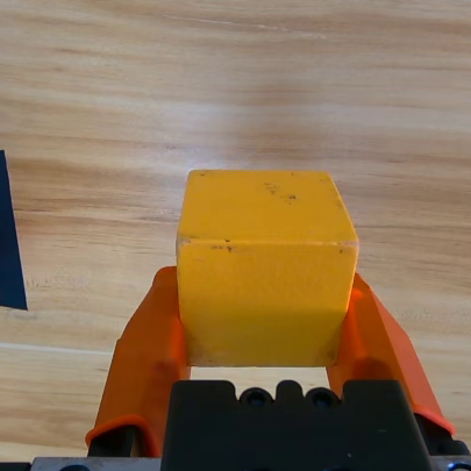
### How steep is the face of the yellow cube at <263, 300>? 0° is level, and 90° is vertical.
8 degrees

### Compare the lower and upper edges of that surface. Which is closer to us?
upper

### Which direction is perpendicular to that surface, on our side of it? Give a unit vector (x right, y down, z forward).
(0.01, 0.48, -0.88)

